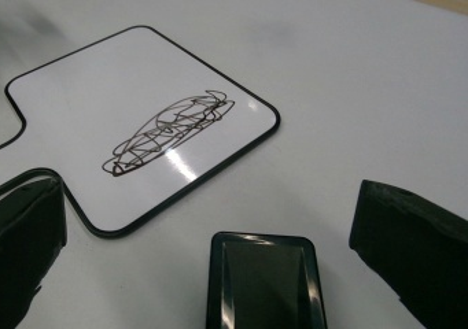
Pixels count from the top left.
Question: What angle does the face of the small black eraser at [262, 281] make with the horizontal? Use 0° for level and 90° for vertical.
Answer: 1°

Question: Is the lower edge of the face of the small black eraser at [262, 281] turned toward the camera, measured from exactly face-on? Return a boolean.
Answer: true

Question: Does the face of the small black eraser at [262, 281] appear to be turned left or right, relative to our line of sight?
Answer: right

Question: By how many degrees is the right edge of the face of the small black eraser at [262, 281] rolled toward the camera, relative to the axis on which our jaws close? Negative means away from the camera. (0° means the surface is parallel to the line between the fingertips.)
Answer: 4

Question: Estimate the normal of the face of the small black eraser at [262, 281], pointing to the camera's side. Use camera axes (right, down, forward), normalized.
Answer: (0.09, -0.60, -0.80)

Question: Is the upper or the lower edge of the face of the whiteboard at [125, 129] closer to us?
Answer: lower

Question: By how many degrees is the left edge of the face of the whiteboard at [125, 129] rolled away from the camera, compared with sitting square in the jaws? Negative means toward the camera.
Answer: 5

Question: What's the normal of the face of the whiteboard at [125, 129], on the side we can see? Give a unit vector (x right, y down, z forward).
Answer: (0.07, -0.61, -0.79)

